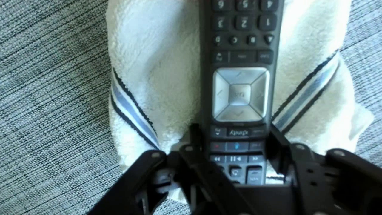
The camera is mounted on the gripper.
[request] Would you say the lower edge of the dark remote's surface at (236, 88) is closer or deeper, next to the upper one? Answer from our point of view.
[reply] deeper
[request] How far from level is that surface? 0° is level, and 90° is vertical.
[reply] 5 degrees
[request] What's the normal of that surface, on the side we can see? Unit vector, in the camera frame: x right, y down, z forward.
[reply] [0.01, 0.28, -0.96]
